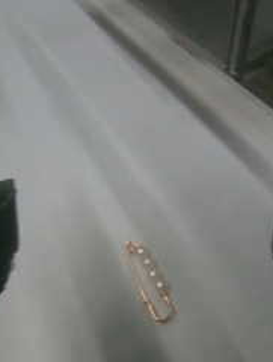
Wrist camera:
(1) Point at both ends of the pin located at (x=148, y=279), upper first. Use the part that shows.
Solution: (x=131, y=240) and (x=167, y=321)
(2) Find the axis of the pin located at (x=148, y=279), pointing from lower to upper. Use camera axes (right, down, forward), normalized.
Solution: (-0.38, -0.73, 0.57)
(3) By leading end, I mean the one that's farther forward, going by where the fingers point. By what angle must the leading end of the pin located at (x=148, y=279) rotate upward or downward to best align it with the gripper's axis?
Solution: turn it downward by 33 degrees
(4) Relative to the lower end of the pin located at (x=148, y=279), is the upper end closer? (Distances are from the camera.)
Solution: no
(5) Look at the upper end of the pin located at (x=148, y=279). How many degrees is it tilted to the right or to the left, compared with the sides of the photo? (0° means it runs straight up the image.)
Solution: to the left by 24 degrees
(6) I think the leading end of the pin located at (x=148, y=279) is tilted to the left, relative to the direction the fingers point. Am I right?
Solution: yes
